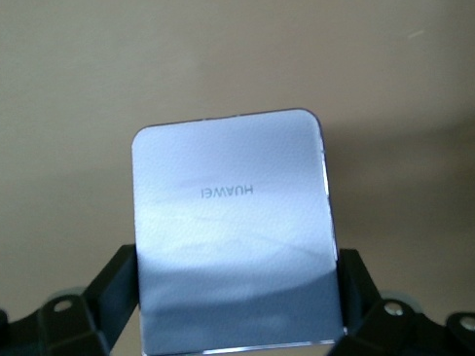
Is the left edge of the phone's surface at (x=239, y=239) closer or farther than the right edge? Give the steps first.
Normal (right, down, forward): x=-0.18, y=-0.10, z=-0.98
Result: Farther
